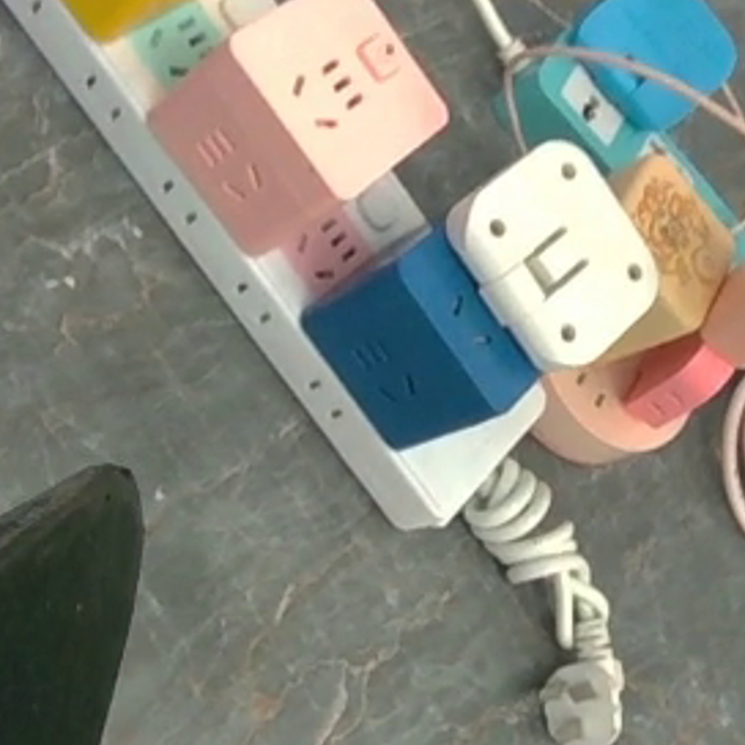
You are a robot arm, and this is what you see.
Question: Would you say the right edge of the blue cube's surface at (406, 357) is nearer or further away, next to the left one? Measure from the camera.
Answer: Nearer.

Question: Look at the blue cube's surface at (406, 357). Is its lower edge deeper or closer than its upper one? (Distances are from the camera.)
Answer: Deeper.

